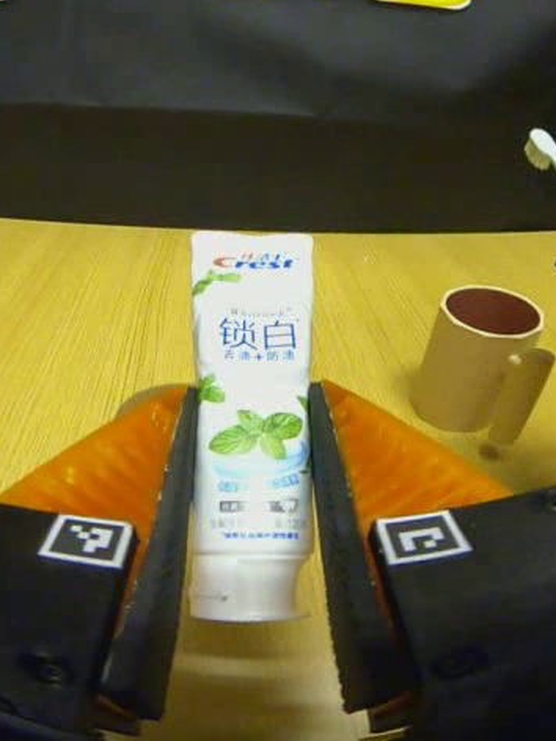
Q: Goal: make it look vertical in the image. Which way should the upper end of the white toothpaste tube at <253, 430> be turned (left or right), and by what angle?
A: turn it 2° left
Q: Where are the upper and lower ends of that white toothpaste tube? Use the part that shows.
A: <258, 232> and <247, 621>
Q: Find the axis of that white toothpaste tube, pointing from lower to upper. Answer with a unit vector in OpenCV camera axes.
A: x=0.01, y=-1.00, z=0.07
